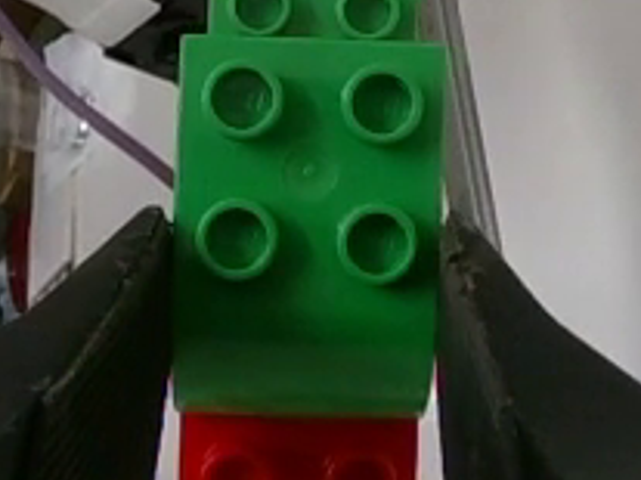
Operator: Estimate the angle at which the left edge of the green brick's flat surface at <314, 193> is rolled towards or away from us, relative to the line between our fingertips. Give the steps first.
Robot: Normal (right, down, forward): x=0.04, y=0.02, z=-1.00
Line between the fingertips: x=1.00, y=0.01, z=-0.03
Result: towards us by 4 deg
